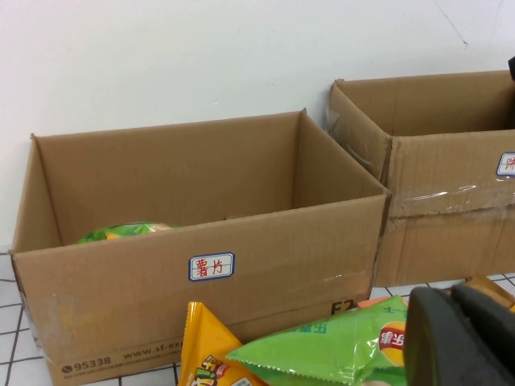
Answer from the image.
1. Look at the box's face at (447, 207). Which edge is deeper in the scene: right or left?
The right edge.
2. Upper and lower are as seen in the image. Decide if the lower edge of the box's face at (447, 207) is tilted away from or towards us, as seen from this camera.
Away from us.
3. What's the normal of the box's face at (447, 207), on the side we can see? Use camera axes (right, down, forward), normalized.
[0.15, 0.53, -0.83]
